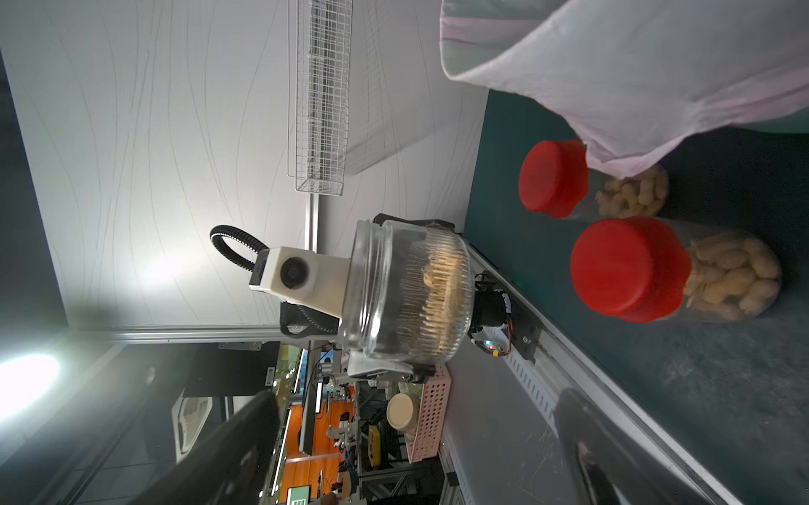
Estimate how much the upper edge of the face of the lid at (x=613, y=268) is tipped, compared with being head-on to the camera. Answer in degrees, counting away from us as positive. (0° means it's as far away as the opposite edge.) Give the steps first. Normal (right, down, forward): x=-0.96, y=-0.03, z=-0.27
Result: 0
